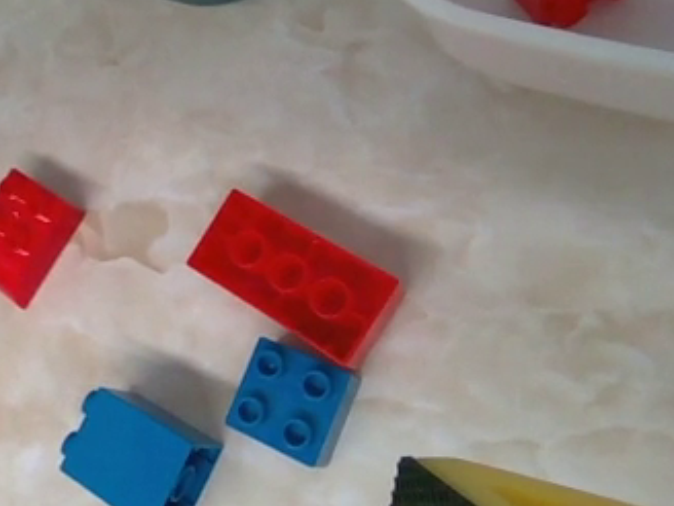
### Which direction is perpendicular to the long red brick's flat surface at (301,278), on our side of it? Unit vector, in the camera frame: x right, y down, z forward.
(-0.22, -0.14, -0.96)

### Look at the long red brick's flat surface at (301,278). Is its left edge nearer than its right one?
no

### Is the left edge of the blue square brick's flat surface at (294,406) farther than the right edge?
yes

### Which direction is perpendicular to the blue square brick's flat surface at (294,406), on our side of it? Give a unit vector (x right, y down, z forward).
(-0.17, -0.20, -0.96)

